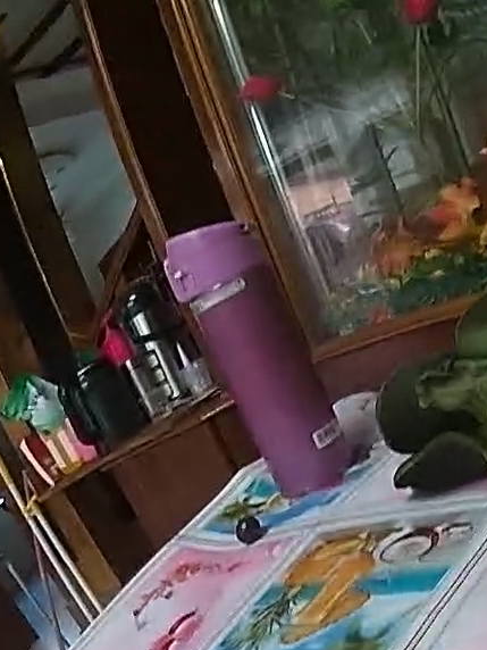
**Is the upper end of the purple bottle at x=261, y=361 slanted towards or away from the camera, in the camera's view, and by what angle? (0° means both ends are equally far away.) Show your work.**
Ends: upper x=199, y=223; lower x=329, y=500
Axis, lower to upper (right, down, forward): (-0.45, -0.89, -0.01)
Result: 4 degrees towards.

